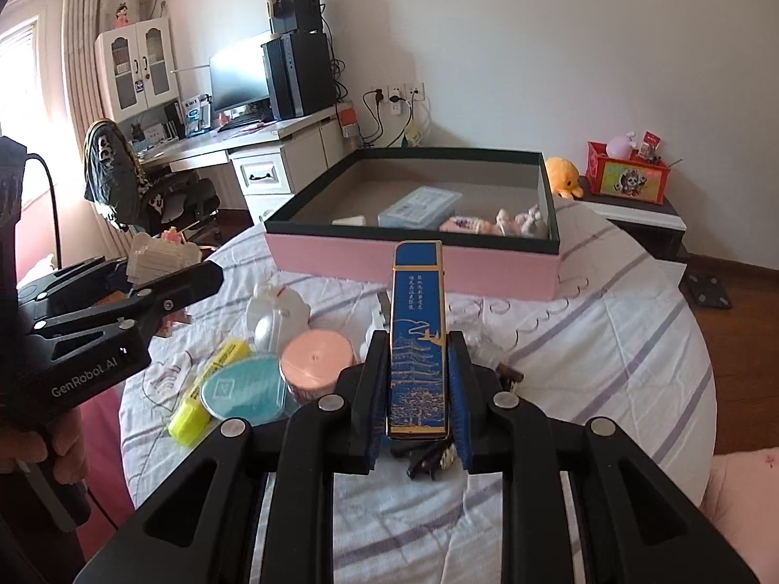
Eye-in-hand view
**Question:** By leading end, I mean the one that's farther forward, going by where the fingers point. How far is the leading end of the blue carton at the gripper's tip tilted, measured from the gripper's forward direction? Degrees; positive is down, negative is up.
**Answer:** -34

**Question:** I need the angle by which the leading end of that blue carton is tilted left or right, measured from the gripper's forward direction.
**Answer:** right by 2 deg

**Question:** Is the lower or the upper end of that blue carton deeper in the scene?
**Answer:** upper

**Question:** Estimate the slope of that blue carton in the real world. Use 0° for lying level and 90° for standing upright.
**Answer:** 13 deg

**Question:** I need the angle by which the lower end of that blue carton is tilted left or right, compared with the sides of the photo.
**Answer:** left by 1 deg

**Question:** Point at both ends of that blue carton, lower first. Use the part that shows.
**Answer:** (415, 439) and (420, 241)

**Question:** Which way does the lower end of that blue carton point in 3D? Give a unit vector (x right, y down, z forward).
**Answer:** x=-0.07, y=0.81, z=-0.58

